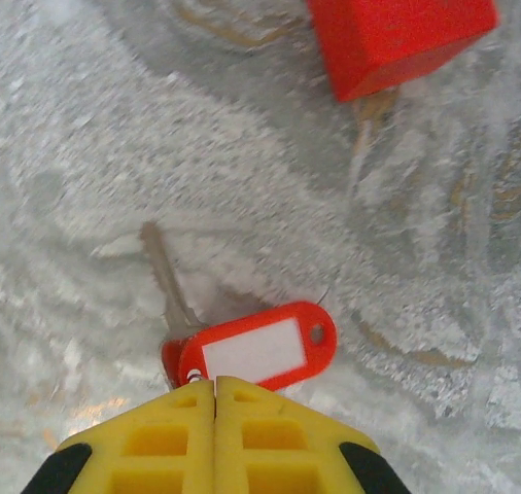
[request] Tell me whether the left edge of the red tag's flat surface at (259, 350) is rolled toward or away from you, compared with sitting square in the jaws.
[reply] Toward
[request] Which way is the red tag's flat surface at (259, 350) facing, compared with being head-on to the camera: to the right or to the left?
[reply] Right
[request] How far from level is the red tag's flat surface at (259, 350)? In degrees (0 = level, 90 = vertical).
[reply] 16 degrees
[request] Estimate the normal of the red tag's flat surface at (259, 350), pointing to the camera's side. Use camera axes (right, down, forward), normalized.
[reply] (0.32, -0.09, -0.94)
